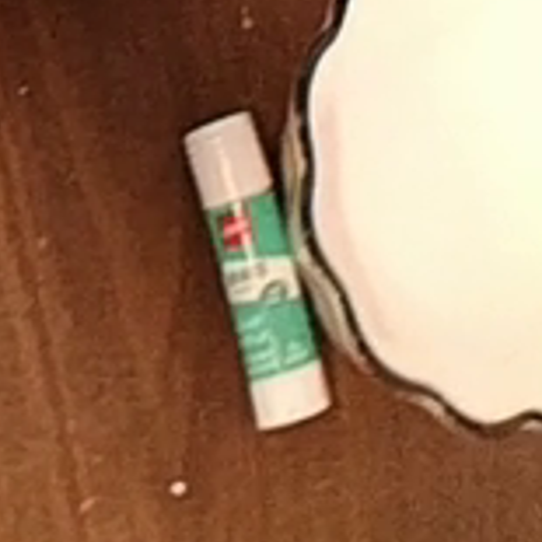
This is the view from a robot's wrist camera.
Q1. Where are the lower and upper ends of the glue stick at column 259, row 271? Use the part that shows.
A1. column 299, row 423 and column 213, row 121

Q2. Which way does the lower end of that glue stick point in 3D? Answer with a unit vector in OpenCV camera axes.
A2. [0.31, 0.95, -0.01]

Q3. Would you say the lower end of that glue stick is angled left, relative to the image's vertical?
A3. no

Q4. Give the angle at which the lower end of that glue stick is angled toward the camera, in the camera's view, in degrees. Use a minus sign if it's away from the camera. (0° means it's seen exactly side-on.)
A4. 1

